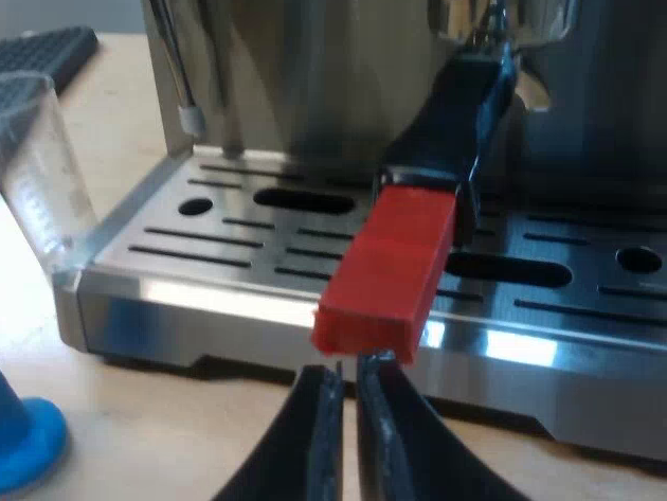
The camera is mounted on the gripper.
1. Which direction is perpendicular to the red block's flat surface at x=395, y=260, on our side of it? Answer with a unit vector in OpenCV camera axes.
[-0.07, -0.76, -0.64]
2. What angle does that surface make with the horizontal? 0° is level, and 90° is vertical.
2 degrees
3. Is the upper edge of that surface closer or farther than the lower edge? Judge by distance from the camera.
farther
